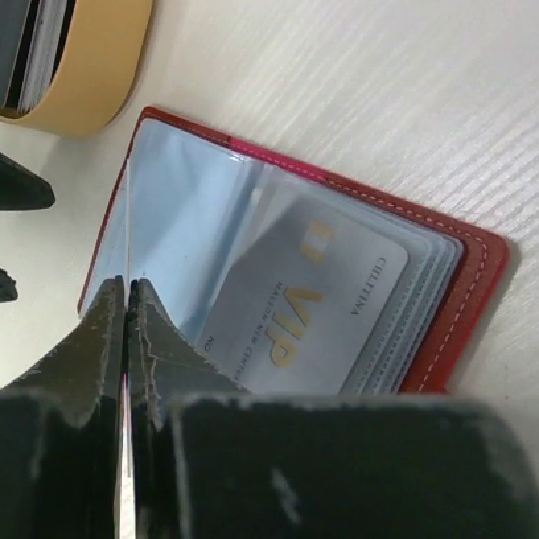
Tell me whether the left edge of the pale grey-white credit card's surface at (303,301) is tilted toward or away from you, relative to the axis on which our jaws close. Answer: away from me
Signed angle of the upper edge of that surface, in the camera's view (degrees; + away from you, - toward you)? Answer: 1
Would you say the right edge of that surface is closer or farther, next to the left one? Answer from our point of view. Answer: closer
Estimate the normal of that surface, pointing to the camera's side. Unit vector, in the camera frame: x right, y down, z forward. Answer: [-0.63, -0.06, -0.78]
